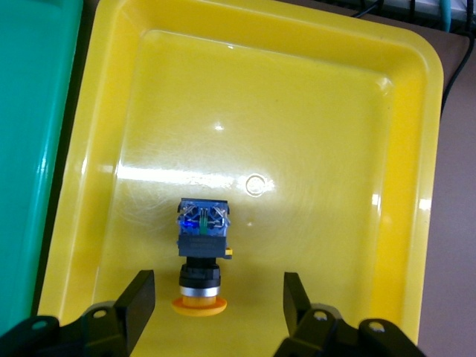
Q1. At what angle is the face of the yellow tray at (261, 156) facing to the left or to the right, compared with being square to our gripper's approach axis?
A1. 7° right.

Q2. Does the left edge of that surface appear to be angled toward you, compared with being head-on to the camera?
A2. Yes.

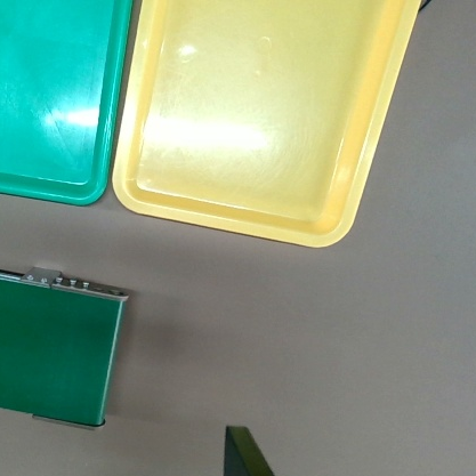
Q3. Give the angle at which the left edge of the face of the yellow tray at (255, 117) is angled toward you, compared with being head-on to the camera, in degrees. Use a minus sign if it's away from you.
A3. 12

